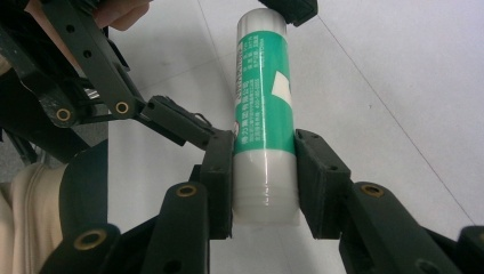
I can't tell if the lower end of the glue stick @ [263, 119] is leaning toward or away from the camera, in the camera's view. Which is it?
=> toward
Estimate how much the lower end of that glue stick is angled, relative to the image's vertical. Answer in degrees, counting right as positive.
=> 2
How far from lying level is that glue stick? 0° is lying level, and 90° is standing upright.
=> 6 degrees
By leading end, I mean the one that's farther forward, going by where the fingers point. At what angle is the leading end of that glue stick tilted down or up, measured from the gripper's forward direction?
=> 50 degrees up
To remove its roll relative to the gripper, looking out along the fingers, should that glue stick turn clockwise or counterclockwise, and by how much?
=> 0 degrees
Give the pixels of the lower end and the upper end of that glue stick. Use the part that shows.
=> [267, 223] and [259, 9]
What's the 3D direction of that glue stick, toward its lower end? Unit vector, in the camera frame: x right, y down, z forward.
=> [0.00, 0.93, -0.37]
